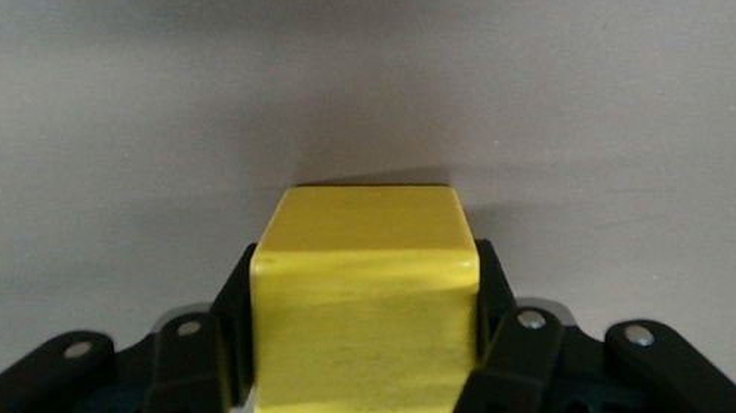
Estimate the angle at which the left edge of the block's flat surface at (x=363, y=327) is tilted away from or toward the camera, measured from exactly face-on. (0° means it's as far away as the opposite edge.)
Away by 1°

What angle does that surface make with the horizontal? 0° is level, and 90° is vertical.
7°

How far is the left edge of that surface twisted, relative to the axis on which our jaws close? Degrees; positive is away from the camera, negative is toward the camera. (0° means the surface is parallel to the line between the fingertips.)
-3

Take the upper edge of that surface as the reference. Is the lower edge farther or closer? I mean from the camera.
Farther

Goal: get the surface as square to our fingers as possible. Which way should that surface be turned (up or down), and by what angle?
Turn it up by 1°

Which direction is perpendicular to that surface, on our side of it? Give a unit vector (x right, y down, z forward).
(-0.01, 0.38, -0.93)

